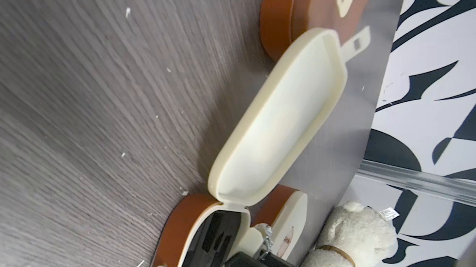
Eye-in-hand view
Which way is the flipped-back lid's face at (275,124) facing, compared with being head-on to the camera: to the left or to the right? to the right
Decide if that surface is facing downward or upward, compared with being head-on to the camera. downward
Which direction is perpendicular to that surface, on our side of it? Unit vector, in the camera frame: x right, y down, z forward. [0.78, 0.45, -0.42]
